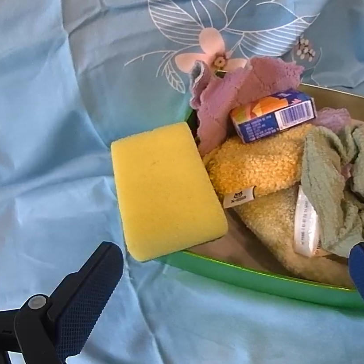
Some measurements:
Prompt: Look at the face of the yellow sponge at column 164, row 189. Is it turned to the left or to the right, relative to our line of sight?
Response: to the left

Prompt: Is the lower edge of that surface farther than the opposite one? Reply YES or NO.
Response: NO

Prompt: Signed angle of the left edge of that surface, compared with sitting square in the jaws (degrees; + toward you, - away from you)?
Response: 0

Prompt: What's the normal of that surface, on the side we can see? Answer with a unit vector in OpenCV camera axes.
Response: [-0.15, -0.54, -0.83]

